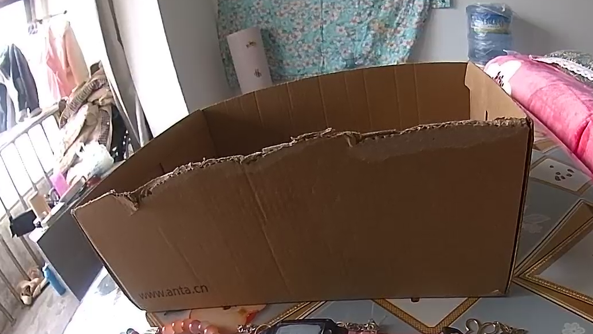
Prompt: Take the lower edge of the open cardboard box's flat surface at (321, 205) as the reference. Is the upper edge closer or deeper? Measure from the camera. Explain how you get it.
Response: Normal (right, down, forward): x=-0.27, y=0.44, z=-0.86
Result: Closer

